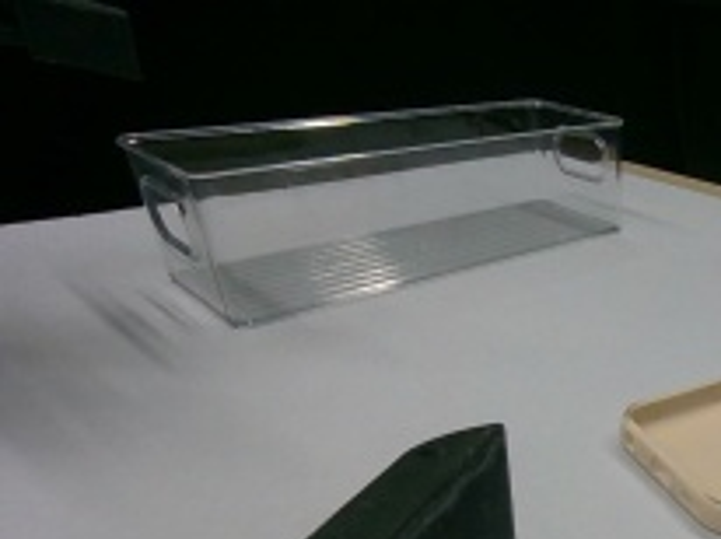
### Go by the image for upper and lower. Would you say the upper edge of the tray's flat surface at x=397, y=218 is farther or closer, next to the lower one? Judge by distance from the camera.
closer

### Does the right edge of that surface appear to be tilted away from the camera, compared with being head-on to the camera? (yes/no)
yes

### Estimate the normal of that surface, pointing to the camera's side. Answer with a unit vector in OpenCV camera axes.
[0.43, 0.27, -0.86]

